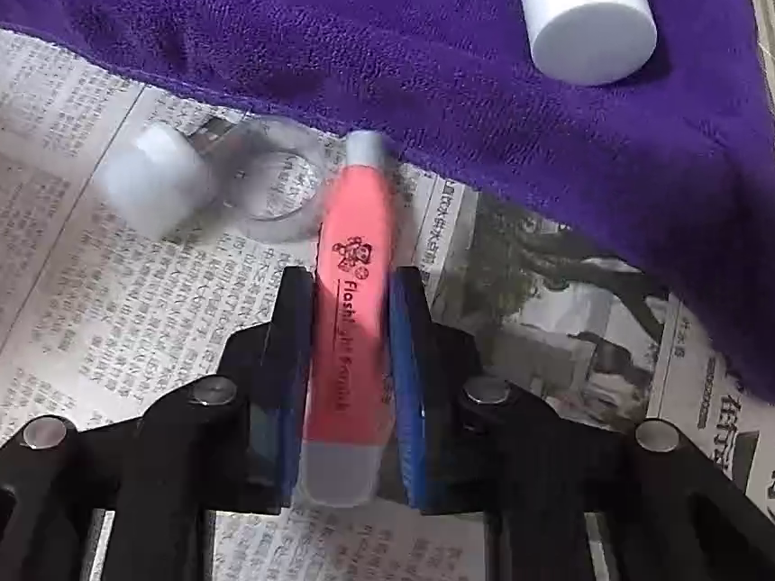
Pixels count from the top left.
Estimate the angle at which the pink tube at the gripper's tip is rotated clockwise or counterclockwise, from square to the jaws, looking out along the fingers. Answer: 4° clockwise
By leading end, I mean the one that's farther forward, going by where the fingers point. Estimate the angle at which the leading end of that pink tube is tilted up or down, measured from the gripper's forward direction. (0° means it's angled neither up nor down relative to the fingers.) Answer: 46° up
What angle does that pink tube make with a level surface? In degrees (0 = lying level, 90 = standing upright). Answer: 1°
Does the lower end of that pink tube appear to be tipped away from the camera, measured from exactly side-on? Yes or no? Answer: no
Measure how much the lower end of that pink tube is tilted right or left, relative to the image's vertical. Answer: 3° left
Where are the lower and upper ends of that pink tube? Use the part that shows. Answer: (340, 508) and (362, 131)
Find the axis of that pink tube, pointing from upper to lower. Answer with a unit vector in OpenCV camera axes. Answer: x=-0.03, y=0.97, z=-0.25
